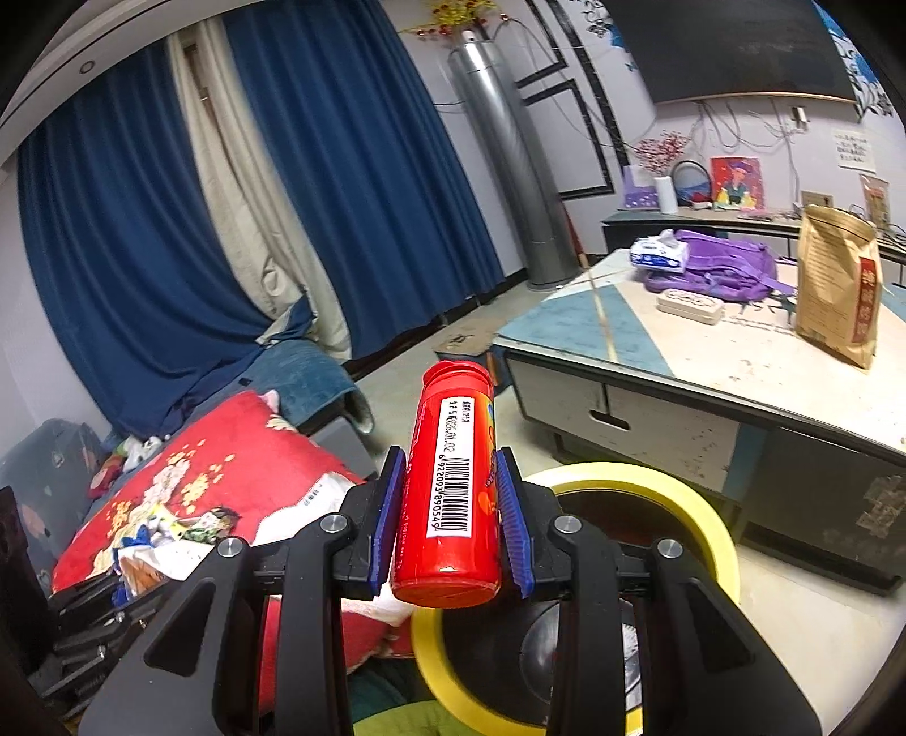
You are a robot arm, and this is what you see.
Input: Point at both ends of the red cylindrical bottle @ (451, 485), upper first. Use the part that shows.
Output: (456, 360) and (444, 608)
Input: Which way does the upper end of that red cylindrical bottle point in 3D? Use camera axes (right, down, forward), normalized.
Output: (0.03, -0.59, 0.81)
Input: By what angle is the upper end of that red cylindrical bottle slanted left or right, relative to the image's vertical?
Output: 3° right
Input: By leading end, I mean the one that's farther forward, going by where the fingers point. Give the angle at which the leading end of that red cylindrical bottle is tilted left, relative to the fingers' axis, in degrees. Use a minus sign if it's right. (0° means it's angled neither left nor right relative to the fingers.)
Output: -3
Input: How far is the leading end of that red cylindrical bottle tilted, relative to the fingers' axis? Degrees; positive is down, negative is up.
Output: -22
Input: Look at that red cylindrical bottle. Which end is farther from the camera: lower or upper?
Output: the upper end
